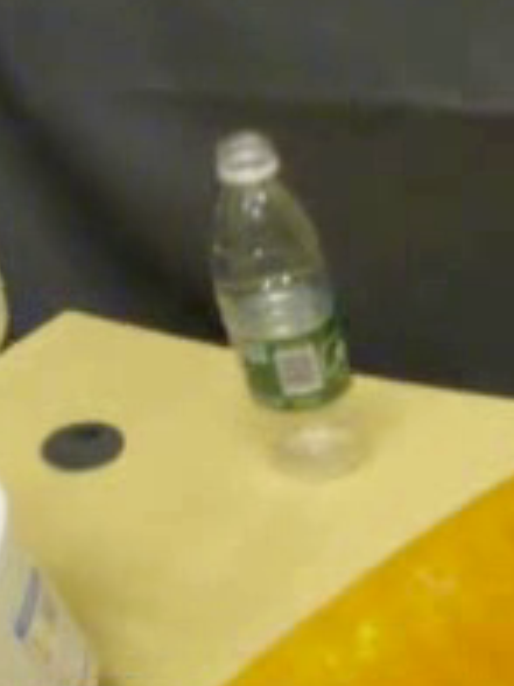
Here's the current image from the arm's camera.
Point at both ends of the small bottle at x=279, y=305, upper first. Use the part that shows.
x=239, y=133 and x=330, y=475
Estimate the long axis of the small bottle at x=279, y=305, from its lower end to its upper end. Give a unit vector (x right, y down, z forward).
x=-0.21, y=-0.90, z=-0.38
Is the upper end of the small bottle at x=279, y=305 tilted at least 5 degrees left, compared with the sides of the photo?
yes
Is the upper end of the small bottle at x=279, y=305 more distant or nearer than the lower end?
nearer
